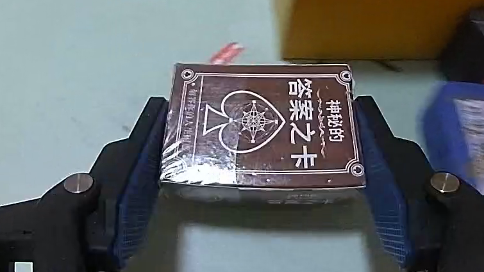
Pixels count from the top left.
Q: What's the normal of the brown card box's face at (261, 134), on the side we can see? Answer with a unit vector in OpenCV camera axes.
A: [-0.04, -0.45, -0.89]
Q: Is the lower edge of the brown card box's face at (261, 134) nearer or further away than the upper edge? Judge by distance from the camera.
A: nearer
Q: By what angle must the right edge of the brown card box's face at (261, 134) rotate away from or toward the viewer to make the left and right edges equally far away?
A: 0 degrees
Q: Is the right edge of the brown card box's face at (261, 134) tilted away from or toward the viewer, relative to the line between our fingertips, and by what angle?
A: toward by 1 degree
